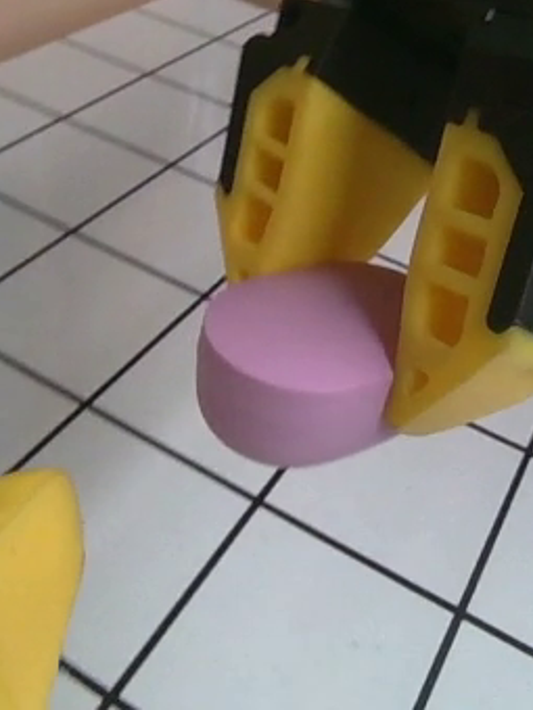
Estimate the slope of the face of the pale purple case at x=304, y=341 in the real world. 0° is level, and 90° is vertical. 4°
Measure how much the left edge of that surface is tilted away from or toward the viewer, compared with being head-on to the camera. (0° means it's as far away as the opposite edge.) toward by 6°
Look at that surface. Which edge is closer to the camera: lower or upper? lower
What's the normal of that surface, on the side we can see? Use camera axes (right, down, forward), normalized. x=0.05, y=-0.75, z=-0.66
